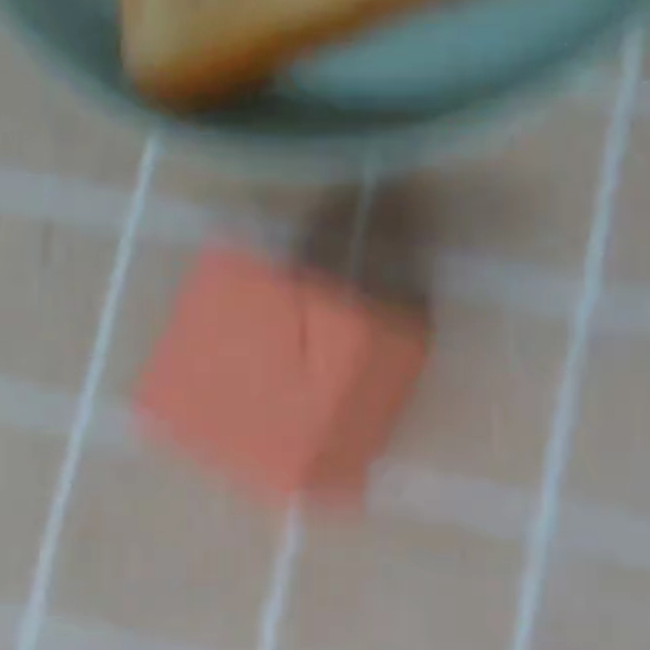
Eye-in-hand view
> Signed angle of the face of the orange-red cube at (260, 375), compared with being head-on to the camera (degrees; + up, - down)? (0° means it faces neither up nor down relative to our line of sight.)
1
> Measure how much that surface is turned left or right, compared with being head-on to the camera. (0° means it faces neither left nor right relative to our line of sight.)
left by 24 degrees
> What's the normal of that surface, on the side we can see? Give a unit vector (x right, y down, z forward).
[-0.38, -0.04, -0.93]
